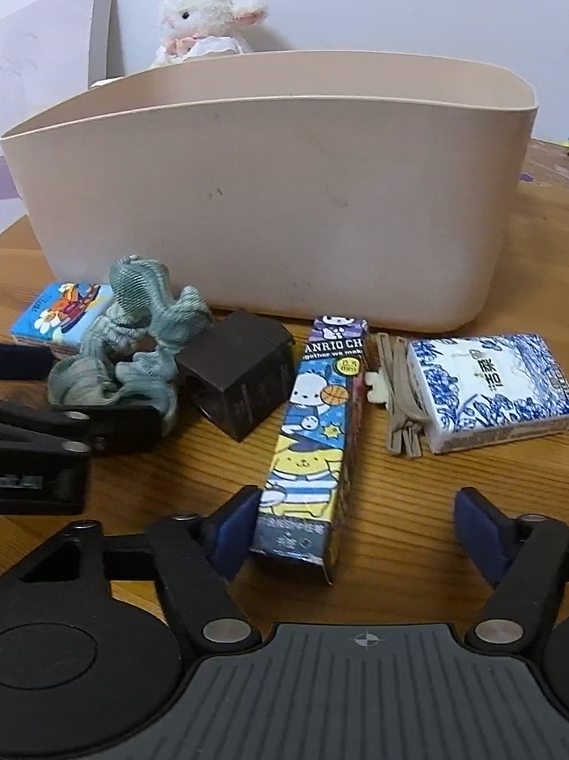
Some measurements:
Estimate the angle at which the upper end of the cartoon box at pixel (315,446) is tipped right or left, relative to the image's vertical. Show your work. Ends: upper (343,316); lower (290,576)
Result: right by 11 degrees
